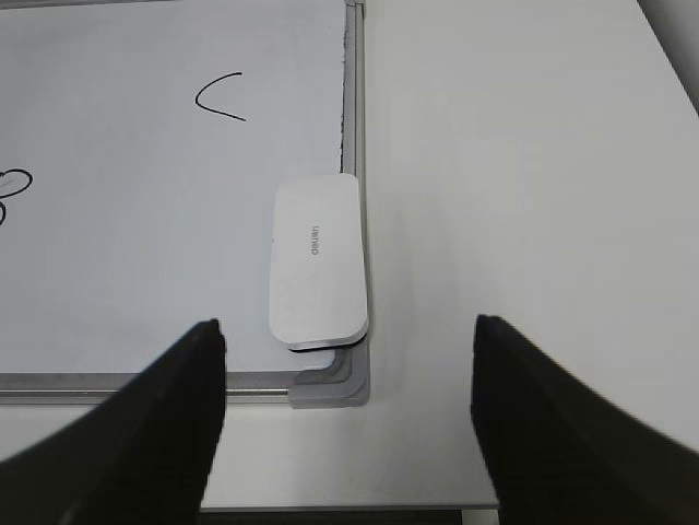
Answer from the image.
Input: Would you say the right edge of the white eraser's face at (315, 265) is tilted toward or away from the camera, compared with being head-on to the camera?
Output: Toward.
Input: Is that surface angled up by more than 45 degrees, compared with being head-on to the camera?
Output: No.
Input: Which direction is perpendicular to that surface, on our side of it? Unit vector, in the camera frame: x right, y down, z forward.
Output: (-0.11, -0.58, -0.81)
